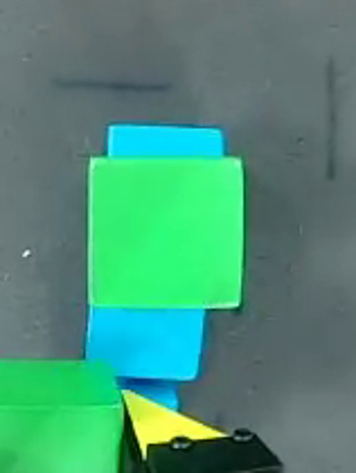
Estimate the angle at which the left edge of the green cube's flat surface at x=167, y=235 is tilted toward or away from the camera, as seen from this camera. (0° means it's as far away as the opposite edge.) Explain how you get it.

Normal (right, down, forward): (0.12, 0.05, -0.99)
Result: Toward the camera by 6 degrees

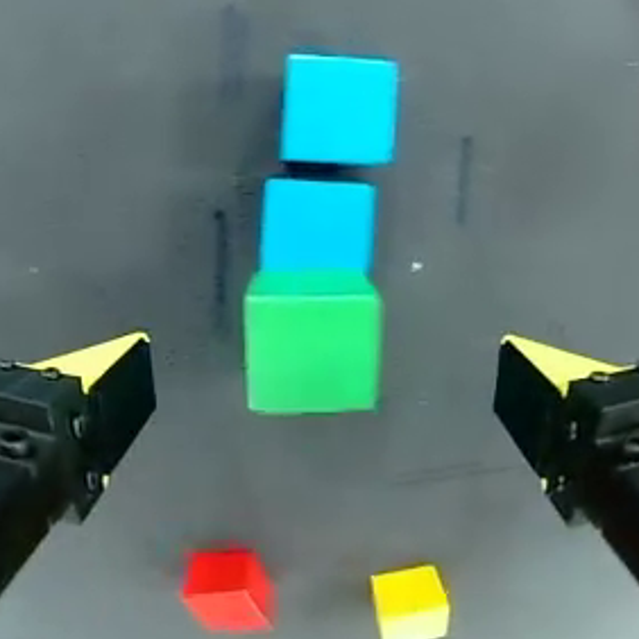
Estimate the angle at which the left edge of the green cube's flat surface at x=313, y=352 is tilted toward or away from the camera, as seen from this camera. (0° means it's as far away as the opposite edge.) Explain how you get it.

Normal (right, down, forward): (0.05, 0.31, -0.95)
Result: Toward the camera by 2 degrees

